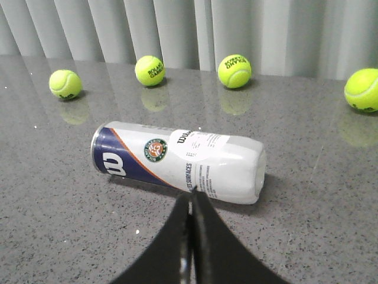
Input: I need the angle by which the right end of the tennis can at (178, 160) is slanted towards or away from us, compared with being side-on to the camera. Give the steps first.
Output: Ends: right (264, 177); left (91, 143)
Axis, left to right (right, down, forward): x=0.90, y=0.15, z=-0.41
Result: towards us by 28 deg
